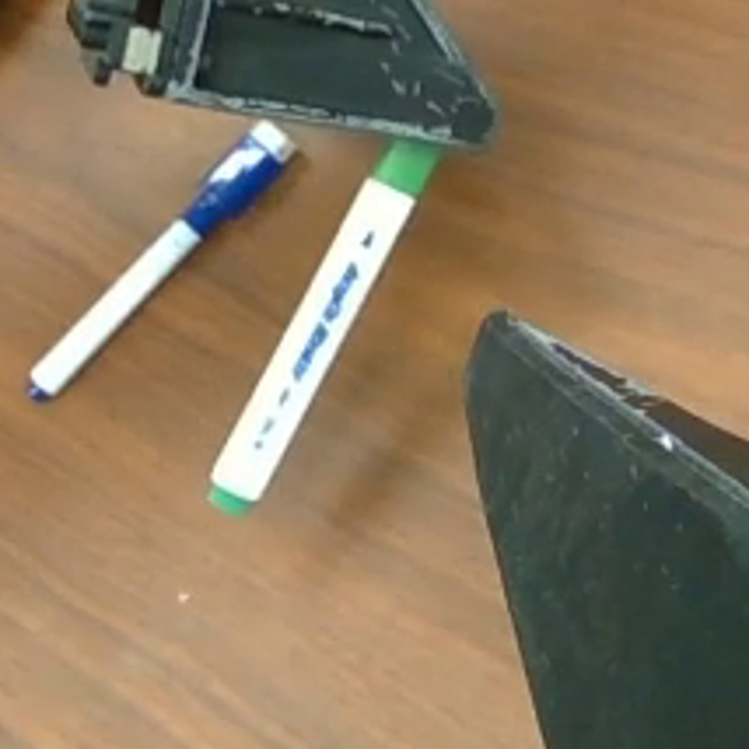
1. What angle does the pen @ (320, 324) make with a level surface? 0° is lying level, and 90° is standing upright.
10°
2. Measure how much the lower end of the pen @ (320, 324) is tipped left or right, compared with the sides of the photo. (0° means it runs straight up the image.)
27° left
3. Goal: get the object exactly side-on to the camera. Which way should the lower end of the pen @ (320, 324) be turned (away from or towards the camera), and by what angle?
turn it 4° towards the camera
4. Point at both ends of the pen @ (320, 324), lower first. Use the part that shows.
(224, 510) and (415, 138)
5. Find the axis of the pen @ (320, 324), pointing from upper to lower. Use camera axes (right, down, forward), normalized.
(-0.46, 0.88, 0.09)
